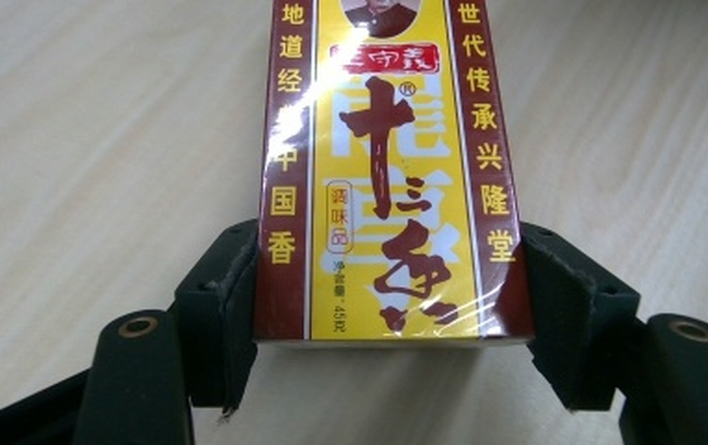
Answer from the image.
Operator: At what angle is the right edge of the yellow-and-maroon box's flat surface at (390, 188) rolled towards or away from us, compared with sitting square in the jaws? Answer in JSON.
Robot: {"direction": "none", "degrees": 0}
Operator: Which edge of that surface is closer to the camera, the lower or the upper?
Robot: The lower edge
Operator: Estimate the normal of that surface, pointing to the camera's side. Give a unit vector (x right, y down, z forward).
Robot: x=0.00, y=-0.31, z=-0.95
